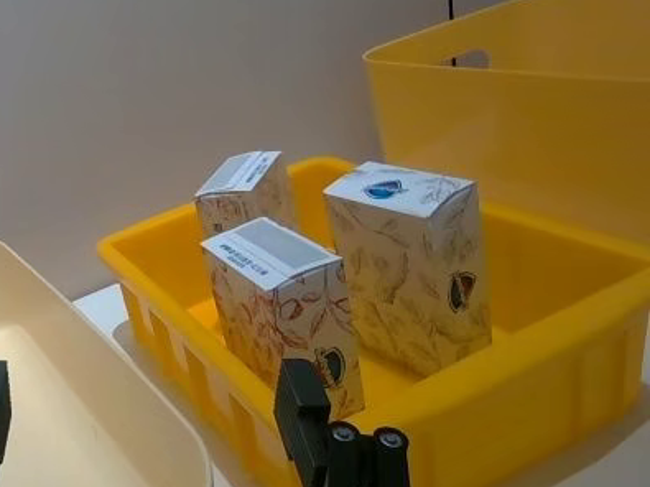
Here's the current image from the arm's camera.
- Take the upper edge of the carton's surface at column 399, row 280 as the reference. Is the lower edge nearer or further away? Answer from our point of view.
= Further away
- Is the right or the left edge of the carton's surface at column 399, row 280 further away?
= Left
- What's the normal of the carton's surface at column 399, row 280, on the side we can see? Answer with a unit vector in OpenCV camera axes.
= [-0.64, 0.48, -0.60]
